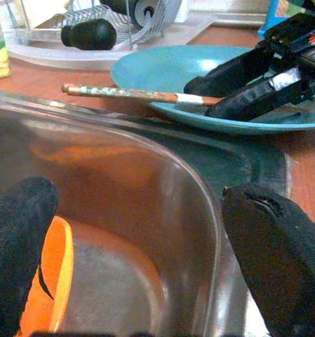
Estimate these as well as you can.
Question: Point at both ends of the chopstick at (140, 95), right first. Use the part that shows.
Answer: (220, 101) and (62, 89)

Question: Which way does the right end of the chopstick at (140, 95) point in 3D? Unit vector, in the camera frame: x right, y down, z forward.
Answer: [0.93, 0.02, 0.37]

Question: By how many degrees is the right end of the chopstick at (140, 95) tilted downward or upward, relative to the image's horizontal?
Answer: 4° down

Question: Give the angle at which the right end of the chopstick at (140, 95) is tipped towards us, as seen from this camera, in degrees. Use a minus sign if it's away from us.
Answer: -19

